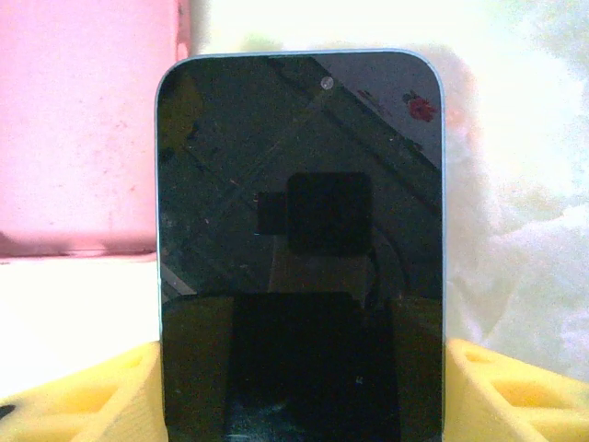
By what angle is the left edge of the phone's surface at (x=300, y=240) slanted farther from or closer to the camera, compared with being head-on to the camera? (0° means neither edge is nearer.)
3 deg farther from the camera
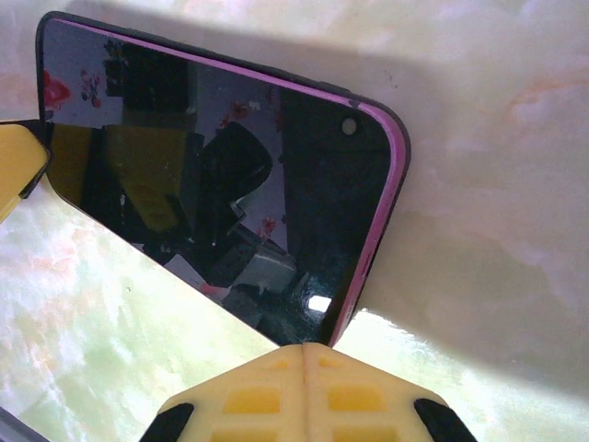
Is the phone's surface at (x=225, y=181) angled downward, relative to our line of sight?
yes
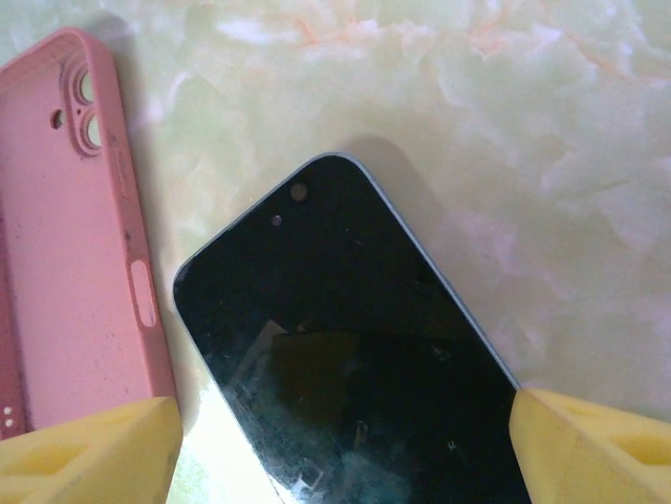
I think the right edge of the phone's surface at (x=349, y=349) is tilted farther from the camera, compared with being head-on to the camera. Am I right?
no
